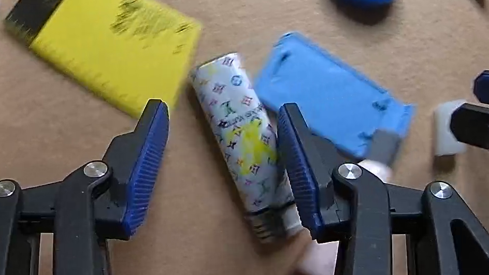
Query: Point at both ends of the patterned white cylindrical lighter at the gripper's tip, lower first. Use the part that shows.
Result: (281, 237) and (213, 58)
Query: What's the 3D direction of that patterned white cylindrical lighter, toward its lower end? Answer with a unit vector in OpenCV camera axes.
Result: (0.35, 0.94, 0.03)
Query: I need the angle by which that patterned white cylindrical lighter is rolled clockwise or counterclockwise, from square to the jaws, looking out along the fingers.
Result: 24° counterclockwise
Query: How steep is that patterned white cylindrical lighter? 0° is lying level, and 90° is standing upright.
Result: 1°
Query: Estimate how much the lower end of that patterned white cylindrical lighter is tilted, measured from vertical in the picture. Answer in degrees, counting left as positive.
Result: -21
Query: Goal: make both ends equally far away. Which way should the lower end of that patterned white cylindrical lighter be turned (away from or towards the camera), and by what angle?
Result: turn it 4° towards the camera
